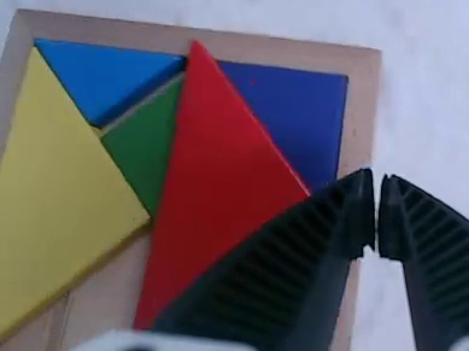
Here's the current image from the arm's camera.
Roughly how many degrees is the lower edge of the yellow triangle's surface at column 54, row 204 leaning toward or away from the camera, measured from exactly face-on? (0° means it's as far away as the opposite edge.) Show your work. Normal (right, down, forward): x=-0.29, y=-0.12, z=-0.95
Result: toward by 6 degrees
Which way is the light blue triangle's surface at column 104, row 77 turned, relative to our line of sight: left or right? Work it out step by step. Normal (right, down, forward): x=-0.29, y=-0.12, z=-0.95
Result: left
